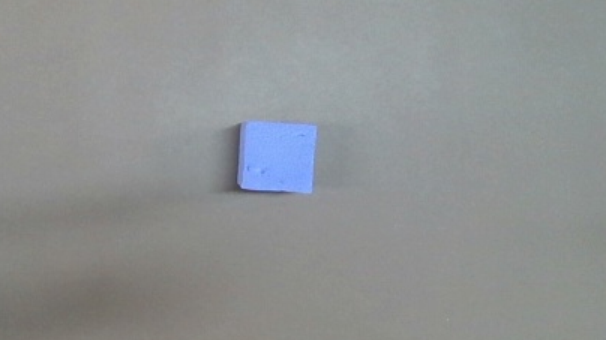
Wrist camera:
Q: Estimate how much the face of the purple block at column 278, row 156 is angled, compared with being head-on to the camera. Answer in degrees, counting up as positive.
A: -2
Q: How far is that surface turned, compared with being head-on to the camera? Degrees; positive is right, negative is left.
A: 7
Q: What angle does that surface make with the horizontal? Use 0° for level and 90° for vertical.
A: 1°
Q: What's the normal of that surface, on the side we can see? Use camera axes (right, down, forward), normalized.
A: (0.17, 0.05, -0.98)
